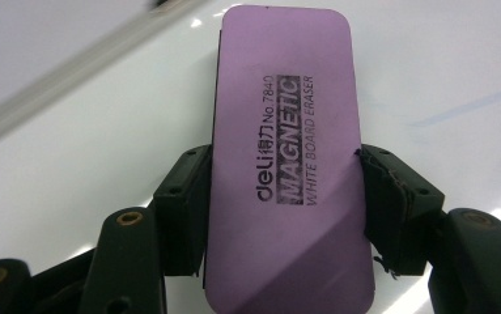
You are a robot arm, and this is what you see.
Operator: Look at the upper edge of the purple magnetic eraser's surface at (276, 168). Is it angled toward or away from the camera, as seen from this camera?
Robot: away from the camera
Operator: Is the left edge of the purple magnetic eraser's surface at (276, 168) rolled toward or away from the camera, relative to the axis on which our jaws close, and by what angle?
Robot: 2° toward the camera
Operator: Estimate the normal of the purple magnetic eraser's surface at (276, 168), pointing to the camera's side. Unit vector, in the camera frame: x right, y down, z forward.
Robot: (0.02, -0.26, -0.96)
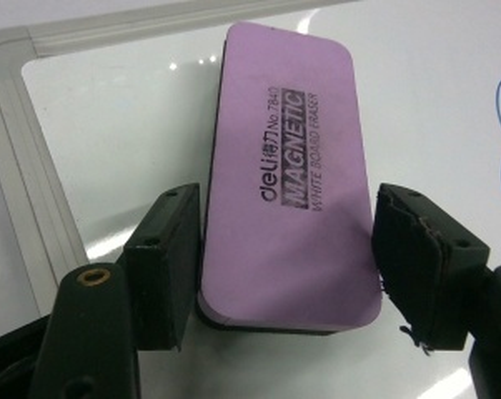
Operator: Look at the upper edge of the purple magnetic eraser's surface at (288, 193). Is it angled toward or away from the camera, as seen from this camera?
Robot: away from the camera
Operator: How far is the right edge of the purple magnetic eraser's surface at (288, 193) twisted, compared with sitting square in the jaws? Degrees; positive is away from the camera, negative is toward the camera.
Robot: 12
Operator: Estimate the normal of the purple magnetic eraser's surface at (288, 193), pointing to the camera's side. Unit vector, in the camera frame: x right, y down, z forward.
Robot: (0.20, -0.38, -0.91)
